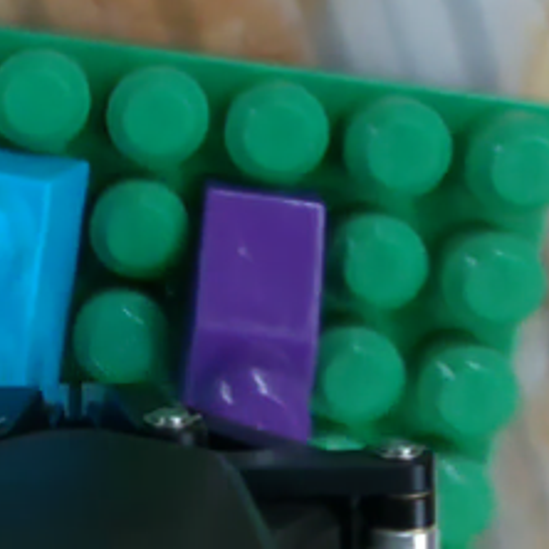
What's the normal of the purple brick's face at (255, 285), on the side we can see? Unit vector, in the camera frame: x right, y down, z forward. x=0.17, y=-0.18, z=-0.97
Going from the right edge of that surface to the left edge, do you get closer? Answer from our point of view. Yes.
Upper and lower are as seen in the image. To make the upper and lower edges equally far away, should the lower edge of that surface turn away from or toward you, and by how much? Turn it away from me by 10°.
